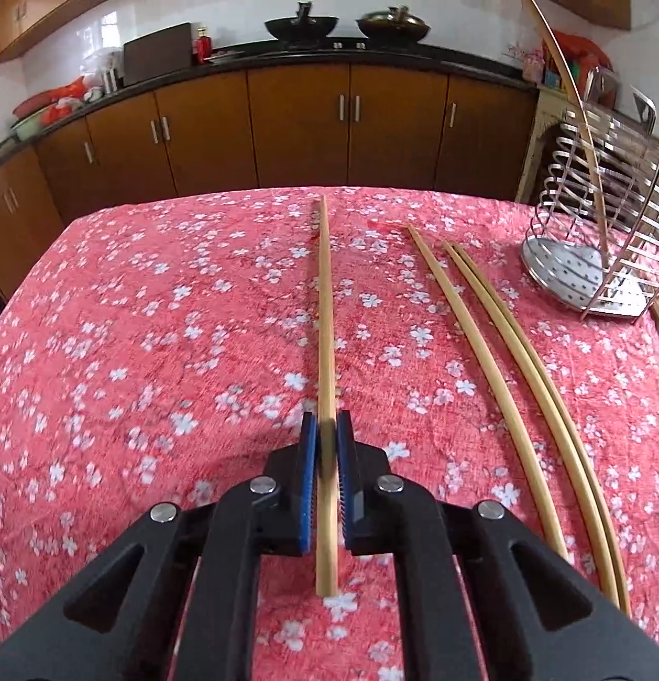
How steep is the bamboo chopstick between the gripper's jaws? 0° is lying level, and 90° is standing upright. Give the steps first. Ends: upper <324, 195>; lower <328, 596>
Axis, lower to upper (right, down, forward): x=-0.01, y=-0.77, z=0.63
Up: x=0.01, y=-0.63, z=-0.78
Result: 1°
